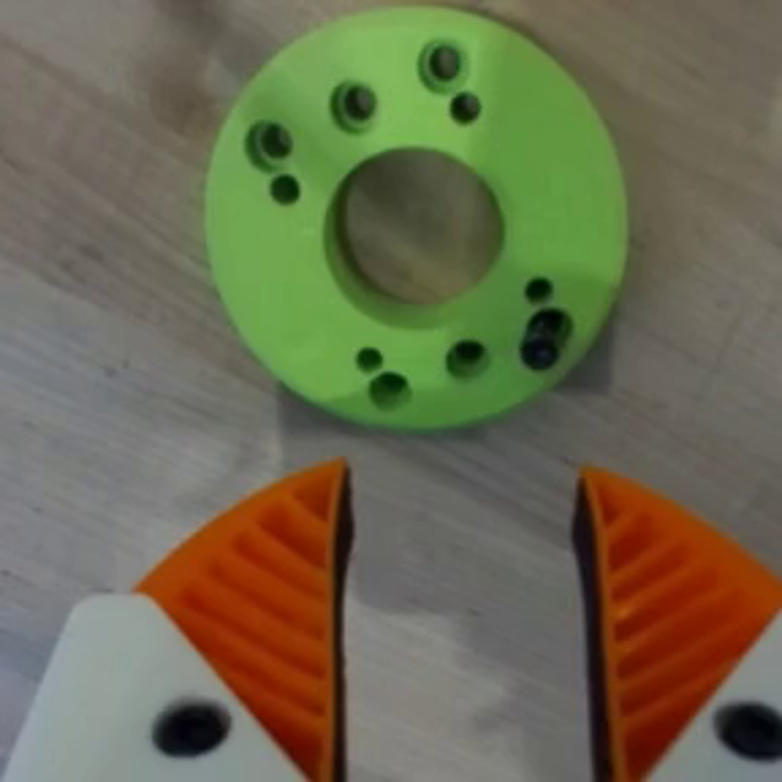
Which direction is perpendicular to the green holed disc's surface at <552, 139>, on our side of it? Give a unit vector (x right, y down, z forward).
[-0.07, 0.35, -0.93]
